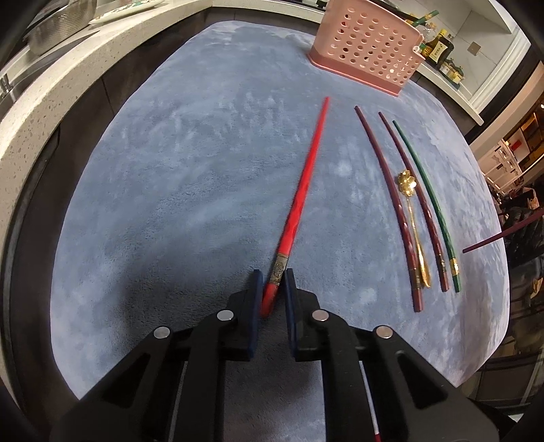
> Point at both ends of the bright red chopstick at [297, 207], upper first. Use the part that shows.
[327, 96] and [262, 317]
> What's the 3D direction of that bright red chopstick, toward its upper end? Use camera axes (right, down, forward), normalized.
(0.30, -0.85, 0.43)
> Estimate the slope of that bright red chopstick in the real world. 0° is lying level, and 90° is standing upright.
1 deg
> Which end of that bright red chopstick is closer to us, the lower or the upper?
the lower end
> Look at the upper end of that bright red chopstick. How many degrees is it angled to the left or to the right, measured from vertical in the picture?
to the right by 16 deg
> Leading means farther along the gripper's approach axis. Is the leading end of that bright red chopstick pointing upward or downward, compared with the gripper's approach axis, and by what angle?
upward by 48 deg
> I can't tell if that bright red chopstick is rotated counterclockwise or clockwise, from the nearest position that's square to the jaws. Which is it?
clockwise
